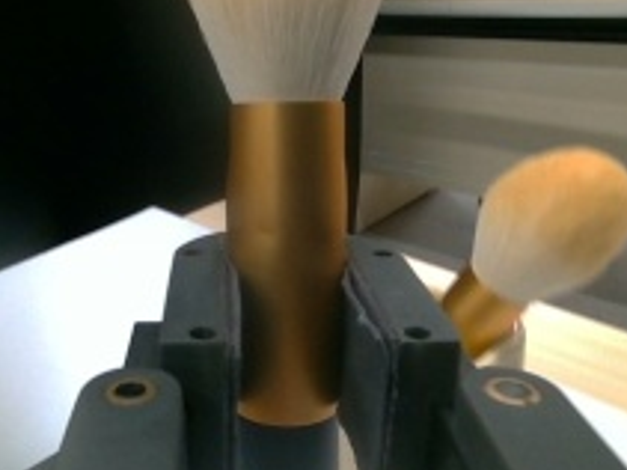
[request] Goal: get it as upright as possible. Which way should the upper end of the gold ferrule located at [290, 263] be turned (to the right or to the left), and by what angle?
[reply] turn it to the left by 1°
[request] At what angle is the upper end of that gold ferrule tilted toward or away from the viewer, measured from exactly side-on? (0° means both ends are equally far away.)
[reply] toward the viewer by 18°
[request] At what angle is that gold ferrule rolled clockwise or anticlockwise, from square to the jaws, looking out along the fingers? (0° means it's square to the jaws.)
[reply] anticlockwise by 4°
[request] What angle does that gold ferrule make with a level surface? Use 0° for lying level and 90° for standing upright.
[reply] 77°
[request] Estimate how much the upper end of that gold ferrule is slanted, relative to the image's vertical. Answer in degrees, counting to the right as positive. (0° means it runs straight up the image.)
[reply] -2
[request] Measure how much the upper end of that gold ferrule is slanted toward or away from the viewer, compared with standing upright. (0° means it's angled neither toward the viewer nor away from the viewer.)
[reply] away from the viewer by 13°
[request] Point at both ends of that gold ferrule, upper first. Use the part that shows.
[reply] [284, 103] and [297, 424]
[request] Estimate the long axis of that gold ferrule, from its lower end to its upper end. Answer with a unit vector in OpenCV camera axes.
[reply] [-0.03, -0.97, -0.26]
